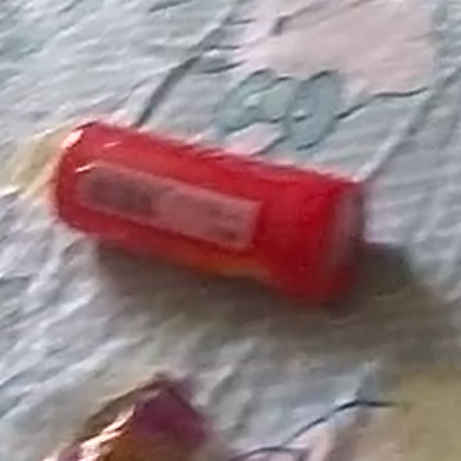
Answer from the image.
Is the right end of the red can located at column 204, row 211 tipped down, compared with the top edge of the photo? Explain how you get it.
Ends: right column 362, row 255; left column 50, row 161
Result: Yes
